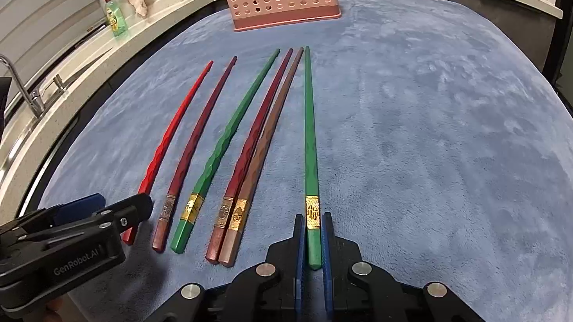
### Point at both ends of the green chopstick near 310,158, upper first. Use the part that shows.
307,46 and 314,269

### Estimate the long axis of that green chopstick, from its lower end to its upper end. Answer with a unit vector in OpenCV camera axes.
(0.04, -0.76, 0.65)

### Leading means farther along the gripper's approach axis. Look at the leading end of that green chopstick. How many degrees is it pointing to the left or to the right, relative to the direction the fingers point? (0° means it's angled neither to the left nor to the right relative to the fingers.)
2 degrees left

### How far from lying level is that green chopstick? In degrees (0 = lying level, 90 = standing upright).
1 degree

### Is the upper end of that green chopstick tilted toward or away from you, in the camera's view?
away

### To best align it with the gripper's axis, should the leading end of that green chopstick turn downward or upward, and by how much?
turn it 35 degrees down

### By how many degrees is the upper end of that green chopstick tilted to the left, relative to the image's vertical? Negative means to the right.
2

